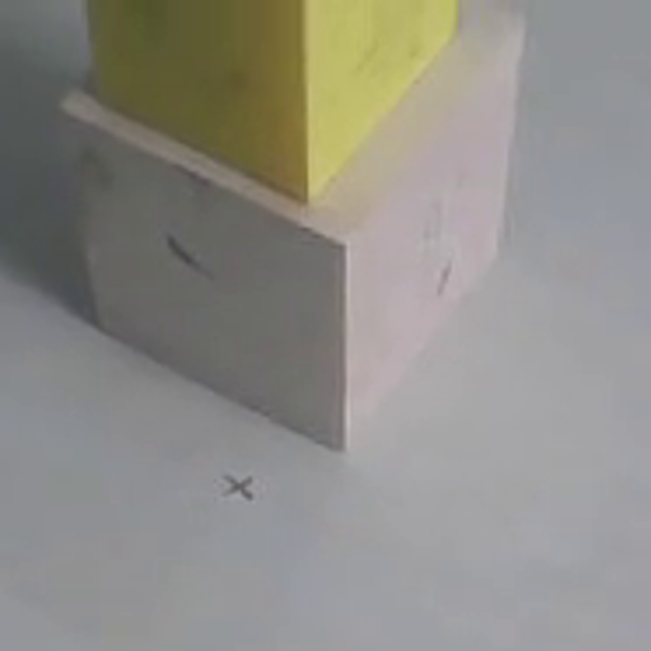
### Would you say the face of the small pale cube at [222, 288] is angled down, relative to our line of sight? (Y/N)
Y

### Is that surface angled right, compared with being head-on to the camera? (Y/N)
N

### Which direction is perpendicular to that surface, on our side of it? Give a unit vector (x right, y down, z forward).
[-0.53, 0.65, -0.54]

